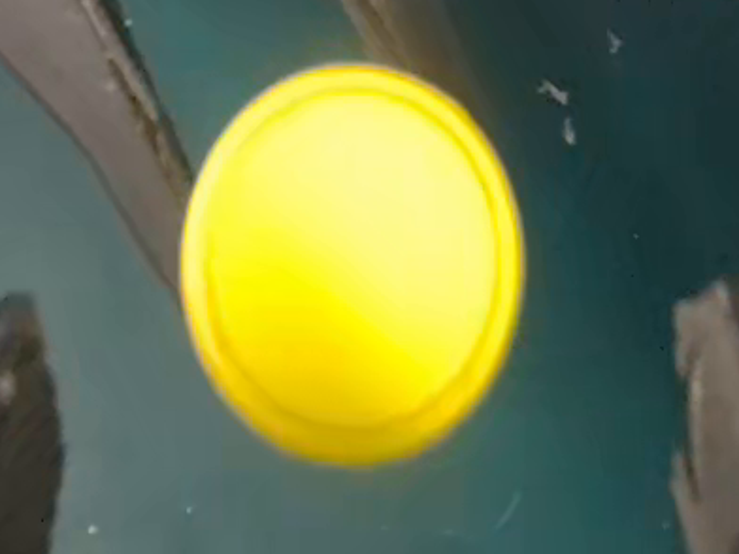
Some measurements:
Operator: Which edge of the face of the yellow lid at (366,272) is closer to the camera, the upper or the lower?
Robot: Upper
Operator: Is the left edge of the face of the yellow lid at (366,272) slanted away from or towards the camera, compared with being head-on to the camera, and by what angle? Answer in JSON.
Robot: {"direction": "away", "degrees": 2}
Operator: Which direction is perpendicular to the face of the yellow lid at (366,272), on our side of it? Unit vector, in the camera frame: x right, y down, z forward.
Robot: x=-0.03, y=0.16, z=-0.99
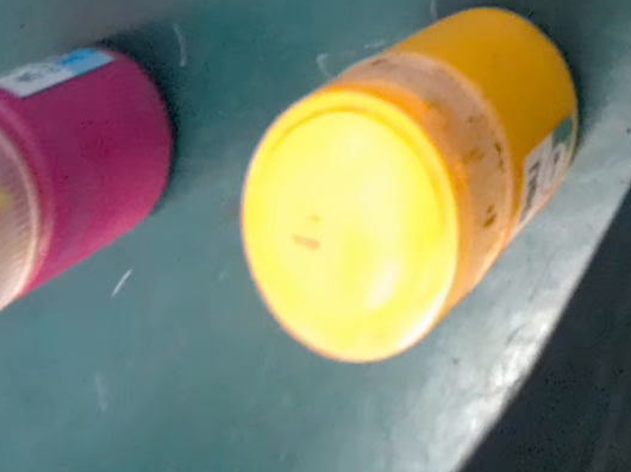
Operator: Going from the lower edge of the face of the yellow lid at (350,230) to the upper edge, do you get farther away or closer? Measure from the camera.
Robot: Closer
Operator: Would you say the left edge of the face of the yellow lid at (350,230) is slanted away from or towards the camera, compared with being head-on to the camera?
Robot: Away
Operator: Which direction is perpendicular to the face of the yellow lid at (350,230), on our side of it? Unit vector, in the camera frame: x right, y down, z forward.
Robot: x=-0.60, y=0.41, z=-0.69
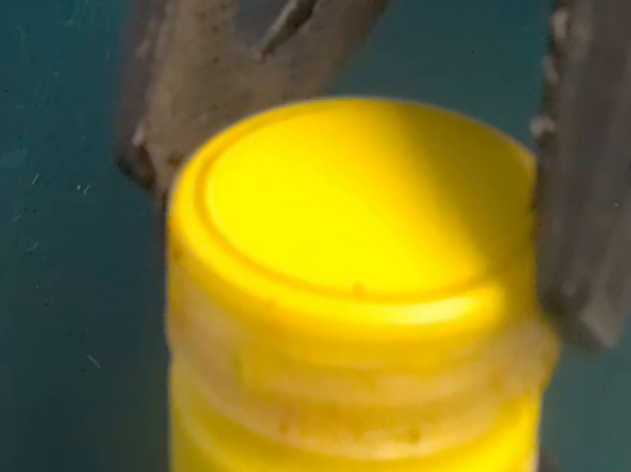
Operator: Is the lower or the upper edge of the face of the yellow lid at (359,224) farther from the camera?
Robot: Upper
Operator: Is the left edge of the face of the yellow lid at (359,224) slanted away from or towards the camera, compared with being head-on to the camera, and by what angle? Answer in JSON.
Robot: {"direction": "towards", "degrees": 5}
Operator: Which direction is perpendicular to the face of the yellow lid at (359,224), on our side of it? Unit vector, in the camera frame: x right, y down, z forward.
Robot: x=0.03, y=-0.76, z=-0.65
